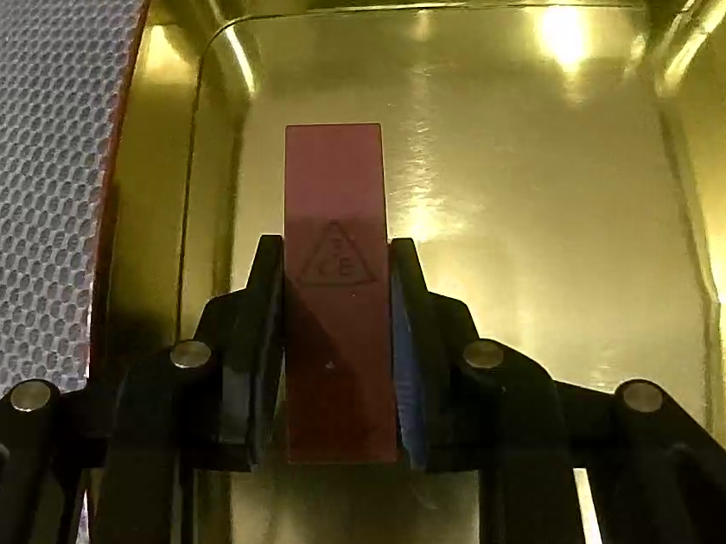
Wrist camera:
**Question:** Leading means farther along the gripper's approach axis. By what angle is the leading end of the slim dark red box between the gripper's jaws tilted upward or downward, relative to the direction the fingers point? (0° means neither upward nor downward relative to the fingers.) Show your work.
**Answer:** Ends: upper (x=335, y=123); lower (x=342, y=464)
Axis, lower to upper (right, down, forward): x=-0.03, y=-0.99, z=0.11
Fingers: x=-0.05, y=-0.55, z=0.84
Result: 51 degrees upward.

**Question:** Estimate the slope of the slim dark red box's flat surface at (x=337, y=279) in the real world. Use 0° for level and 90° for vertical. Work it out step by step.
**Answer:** Normal (right, down, forward): x=0.02, y=-0.11, z=-0.99
Up: x=-0.04, y=-0.13, z=-0.99
Result: 4 degrees.

